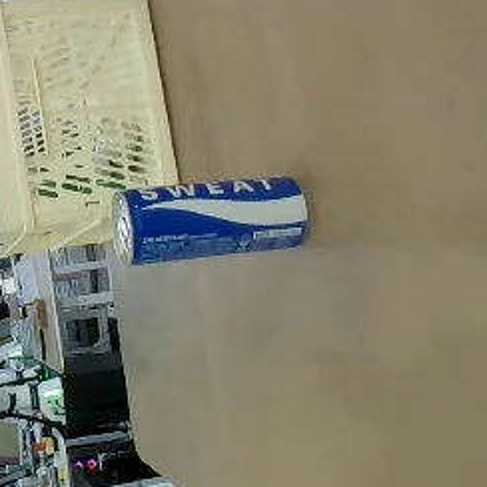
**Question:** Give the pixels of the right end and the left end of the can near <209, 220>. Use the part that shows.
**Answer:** <305, 213> and <112, 228>

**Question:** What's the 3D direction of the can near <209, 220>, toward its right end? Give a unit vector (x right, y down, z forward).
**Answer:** [0.93, -0.08, 0.36]

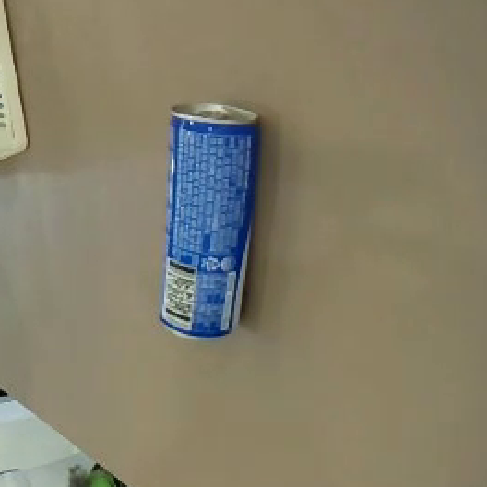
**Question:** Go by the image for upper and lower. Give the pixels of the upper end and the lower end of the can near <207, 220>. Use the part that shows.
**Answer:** <216, 103> and <192, 336>

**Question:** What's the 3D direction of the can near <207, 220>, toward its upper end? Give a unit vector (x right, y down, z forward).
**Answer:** [0.14, -0.94, -0.32]

